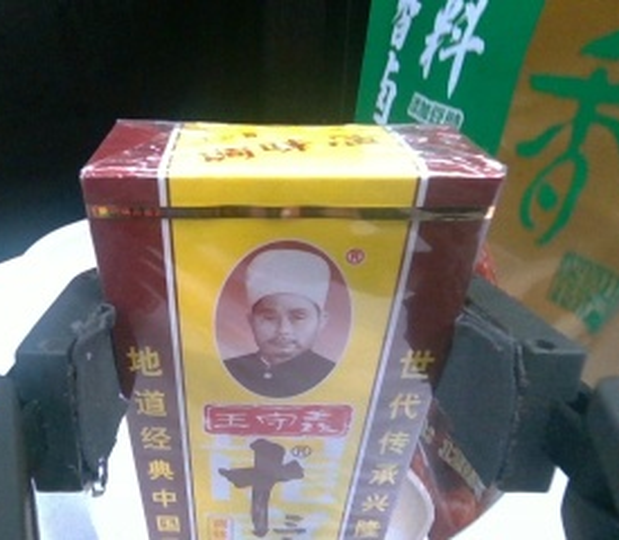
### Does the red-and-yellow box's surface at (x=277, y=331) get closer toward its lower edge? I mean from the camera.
no

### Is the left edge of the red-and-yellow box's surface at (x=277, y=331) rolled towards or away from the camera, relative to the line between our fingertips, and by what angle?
away from the camera by 1°

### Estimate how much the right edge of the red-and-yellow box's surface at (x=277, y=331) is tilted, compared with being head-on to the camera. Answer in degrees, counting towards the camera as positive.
-5

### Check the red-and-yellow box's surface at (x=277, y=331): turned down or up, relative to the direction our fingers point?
down

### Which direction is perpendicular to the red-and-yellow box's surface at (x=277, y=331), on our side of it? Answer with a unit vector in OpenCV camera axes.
[0.12, 0.46, -0.88]

